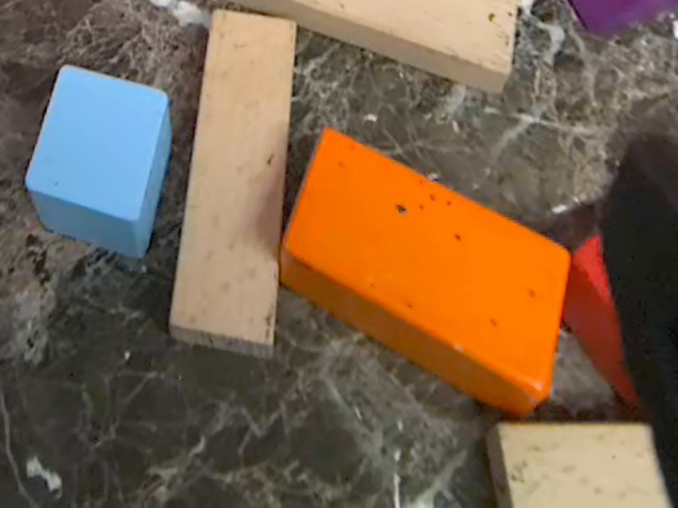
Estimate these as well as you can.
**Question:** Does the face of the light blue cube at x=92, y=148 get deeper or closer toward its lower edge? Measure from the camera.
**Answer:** Closer

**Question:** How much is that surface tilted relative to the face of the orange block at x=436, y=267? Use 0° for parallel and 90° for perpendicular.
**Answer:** 1 degree

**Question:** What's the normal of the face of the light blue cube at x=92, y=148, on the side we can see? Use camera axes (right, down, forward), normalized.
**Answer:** (0.09, -0.24, -0.97)

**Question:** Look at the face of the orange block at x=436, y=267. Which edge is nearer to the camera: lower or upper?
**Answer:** The lower edge

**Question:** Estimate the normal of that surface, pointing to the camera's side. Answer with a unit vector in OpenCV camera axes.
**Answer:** (0.07, -0.23, -0.97)

